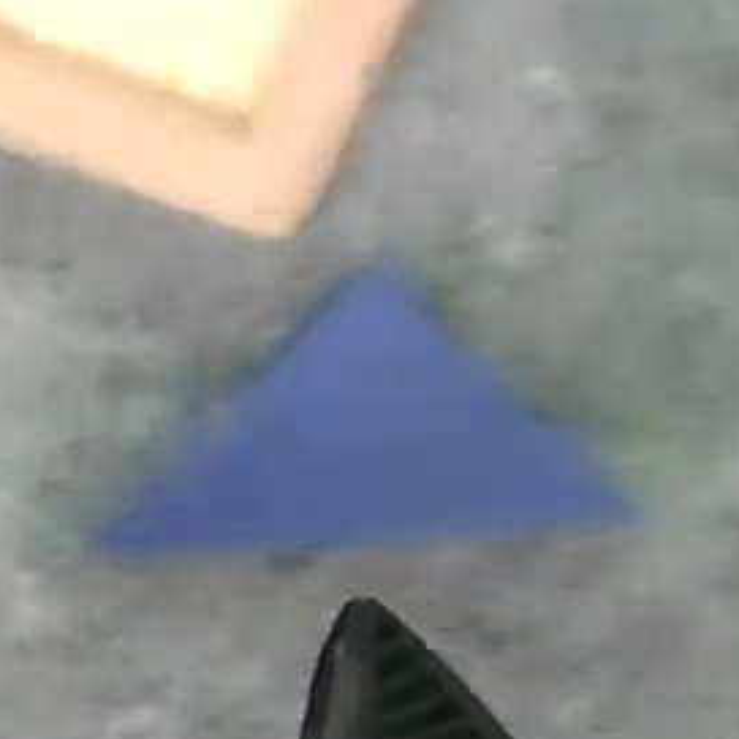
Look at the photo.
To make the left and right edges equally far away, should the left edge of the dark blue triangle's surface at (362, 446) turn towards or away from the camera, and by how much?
turn it away from the camera by 15°
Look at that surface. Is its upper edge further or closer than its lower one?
closer
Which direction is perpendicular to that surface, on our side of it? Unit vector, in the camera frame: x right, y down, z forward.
[0.25, 0.32, -0.91]
